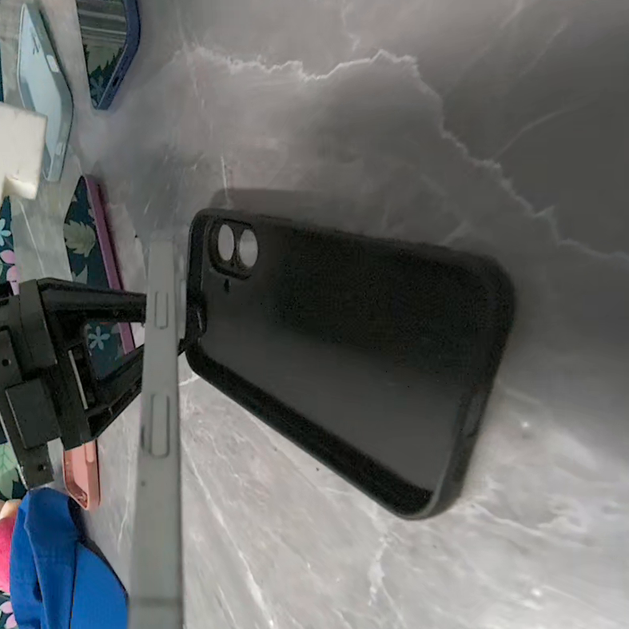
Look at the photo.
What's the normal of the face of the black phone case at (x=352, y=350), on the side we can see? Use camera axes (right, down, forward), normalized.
x=-0.74, y=0.04, z=-0.67
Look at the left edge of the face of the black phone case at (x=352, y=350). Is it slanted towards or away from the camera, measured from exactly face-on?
Away from the camera.
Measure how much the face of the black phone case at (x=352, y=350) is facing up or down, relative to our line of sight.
6 degrees down.
